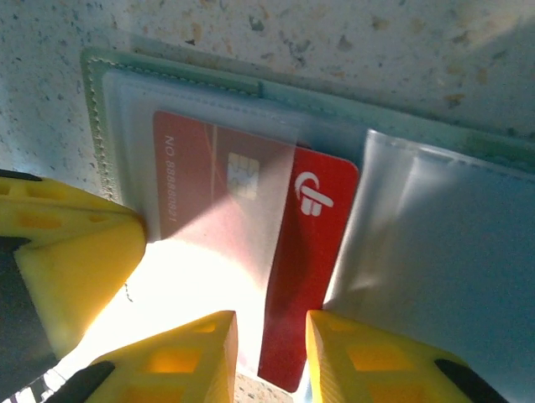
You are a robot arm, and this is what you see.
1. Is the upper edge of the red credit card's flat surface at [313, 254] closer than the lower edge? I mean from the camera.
yes
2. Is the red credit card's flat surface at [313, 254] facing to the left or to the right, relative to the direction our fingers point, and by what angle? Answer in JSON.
{"direction": "left", "degrees": 26}
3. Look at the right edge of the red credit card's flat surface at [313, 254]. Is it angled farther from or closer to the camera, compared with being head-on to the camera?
closer
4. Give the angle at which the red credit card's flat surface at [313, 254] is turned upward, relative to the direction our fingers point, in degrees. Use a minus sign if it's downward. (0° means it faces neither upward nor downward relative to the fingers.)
-1
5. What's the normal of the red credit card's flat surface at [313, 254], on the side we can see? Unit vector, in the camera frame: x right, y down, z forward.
[-0.44, 0.41, -0.80]
